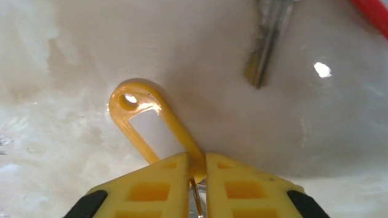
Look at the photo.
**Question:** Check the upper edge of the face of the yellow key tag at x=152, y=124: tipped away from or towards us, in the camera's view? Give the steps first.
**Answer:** Normal (right, down, forward): x=-0.20, y=0.53, z=-0.83
Result: towards

